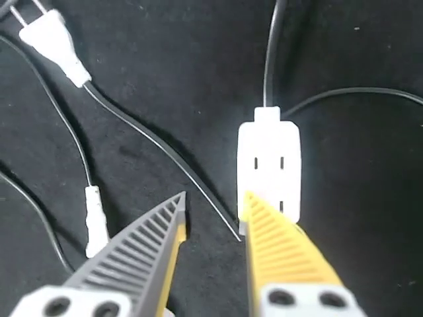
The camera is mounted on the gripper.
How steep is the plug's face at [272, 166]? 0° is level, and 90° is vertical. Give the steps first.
Normal (right, down, forward): [-0.13, 0.08, -0.99]
Up: [-0.14, 0.14, -0.98]
Result: 3°
